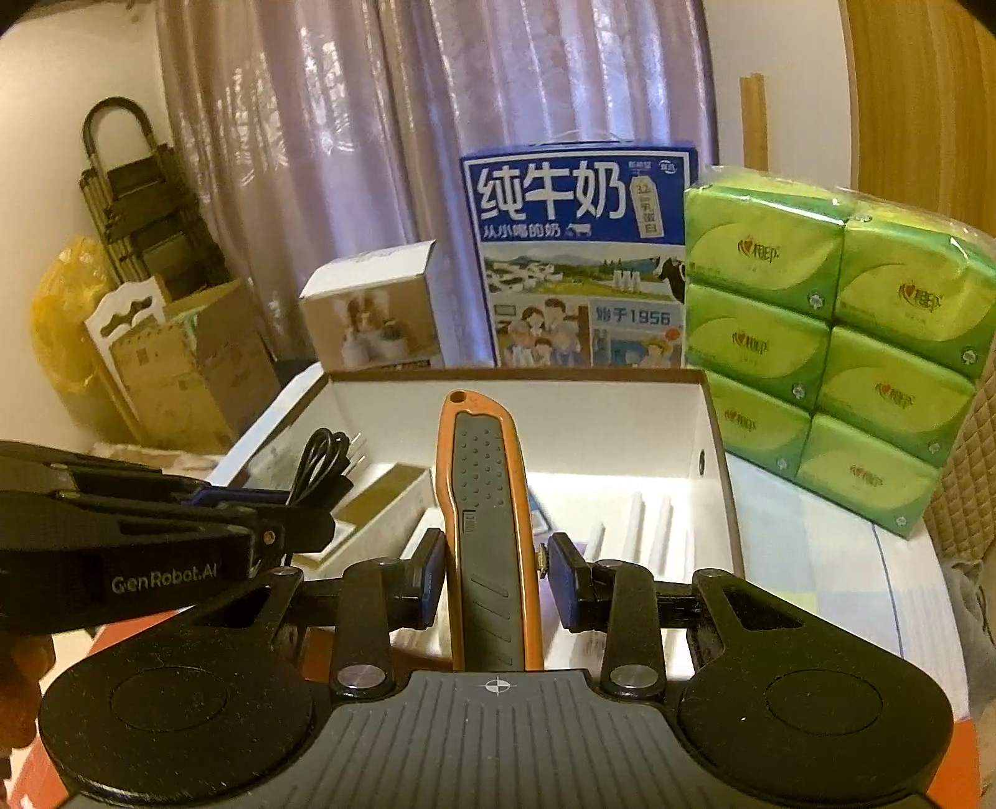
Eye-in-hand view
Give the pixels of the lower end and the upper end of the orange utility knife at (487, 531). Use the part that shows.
(502, 673) and (473, 388)
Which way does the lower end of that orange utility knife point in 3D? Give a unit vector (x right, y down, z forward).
x=0.10, y=0.75, z=-0.65
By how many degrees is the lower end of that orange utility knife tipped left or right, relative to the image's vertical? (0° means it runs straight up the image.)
6 degrees right
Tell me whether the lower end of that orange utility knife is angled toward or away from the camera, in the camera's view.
toward
